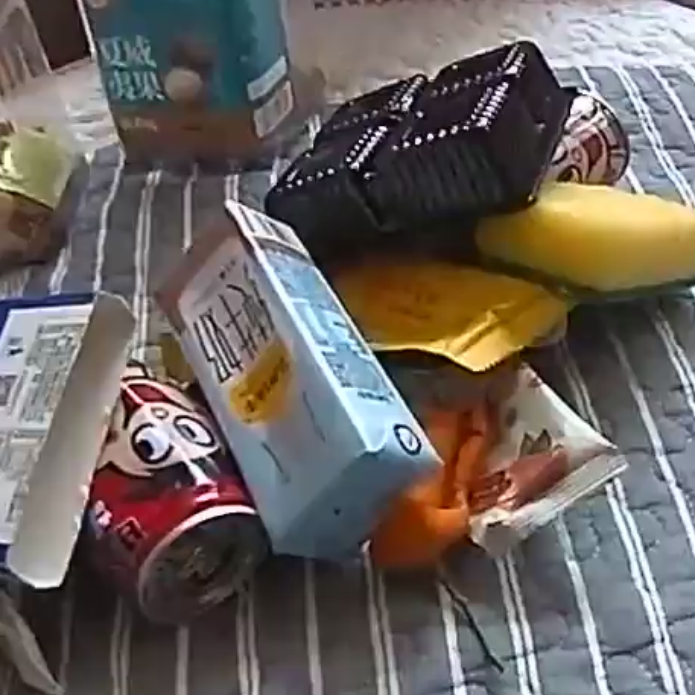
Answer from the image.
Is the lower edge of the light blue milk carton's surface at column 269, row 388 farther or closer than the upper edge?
Closer.

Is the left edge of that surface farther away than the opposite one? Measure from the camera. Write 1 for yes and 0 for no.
1

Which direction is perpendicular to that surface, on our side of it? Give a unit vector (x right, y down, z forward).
x=-0.64, y=-0.26, z=-0.72

